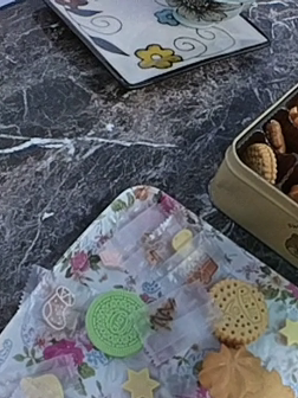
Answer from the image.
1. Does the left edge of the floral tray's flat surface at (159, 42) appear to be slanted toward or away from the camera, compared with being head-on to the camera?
Toward the camera.
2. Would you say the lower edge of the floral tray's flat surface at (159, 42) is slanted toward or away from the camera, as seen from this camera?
Toward the camera.
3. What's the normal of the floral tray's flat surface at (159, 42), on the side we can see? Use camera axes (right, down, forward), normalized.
(0.14, -0.57, -0.81)
